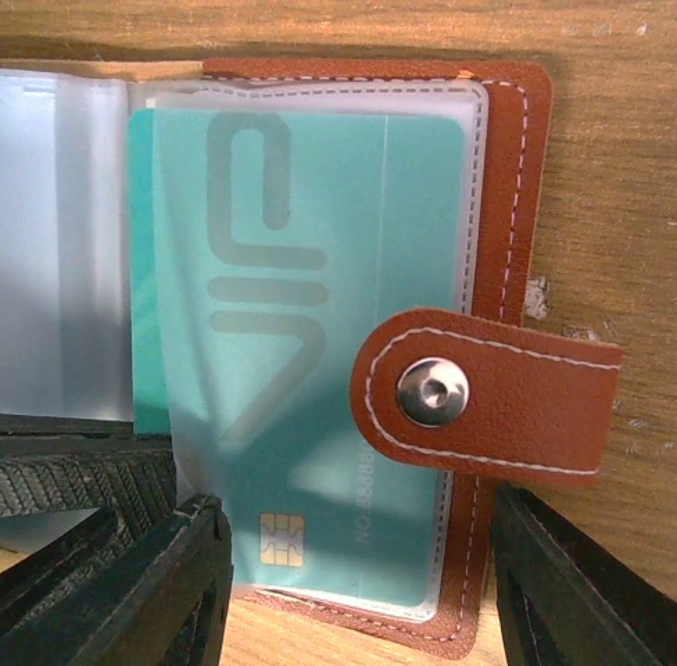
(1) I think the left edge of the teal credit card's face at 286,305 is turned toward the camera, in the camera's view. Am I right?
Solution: no
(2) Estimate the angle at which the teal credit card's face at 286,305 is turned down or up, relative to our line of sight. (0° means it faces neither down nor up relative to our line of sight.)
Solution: down by 6°
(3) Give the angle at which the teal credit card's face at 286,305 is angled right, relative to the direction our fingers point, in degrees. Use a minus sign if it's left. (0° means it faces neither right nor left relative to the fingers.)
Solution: -9
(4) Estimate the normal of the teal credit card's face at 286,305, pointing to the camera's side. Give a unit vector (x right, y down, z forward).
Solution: x=-0.19, y=0.15, z=-0.97
